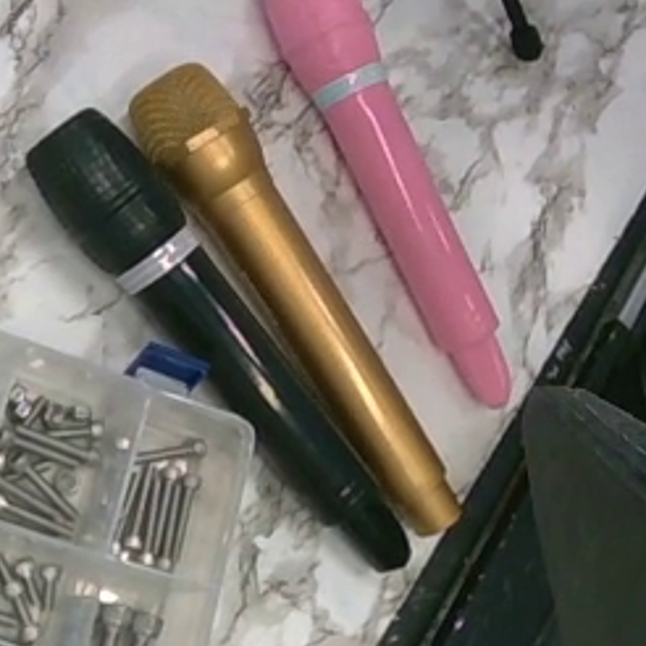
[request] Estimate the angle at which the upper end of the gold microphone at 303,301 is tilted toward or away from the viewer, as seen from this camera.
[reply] 12° toward
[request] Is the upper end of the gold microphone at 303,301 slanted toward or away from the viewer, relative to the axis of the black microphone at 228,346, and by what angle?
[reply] 3° away
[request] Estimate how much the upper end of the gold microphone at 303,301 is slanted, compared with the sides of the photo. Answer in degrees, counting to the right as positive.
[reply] -34
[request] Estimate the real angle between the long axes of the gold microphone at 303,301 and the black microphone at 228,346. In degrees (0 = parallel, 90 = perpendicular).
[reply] 5°
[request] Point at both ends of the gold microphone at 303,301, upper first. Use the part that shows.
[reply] 155,80 and 451,524
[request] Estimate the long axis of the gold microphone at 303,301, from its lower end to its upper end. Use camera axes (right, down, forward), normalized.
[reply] (-0.54, -0.81, -0.22)
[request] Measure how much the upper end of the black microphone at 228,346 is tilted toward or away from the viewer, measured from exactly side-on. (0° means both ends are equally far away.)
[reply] 15° toward
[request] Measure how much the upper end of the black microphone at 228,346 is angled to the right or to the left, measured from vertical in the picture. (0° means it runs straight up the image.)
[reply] 38° left
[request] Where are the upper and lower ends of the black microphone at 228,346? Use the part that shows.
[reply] 56,128 and 401,566
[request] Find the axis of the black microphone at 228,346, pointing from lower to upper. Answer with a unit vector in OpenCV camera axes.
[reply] (-0.58, -0.77, -0.28)
